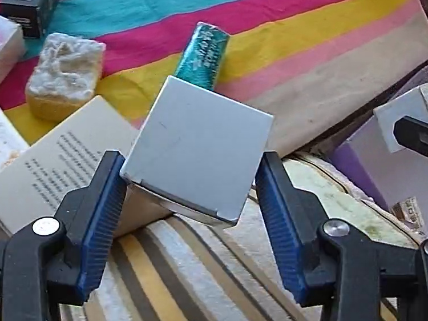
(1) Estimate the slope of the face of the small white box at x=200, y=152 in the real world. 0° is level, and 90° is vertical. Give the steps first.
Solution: Normal (right, down, forward): (0.13, -0.22, -0.97)
Up: (0.23, -0.40, -0.89)
Result: 13°
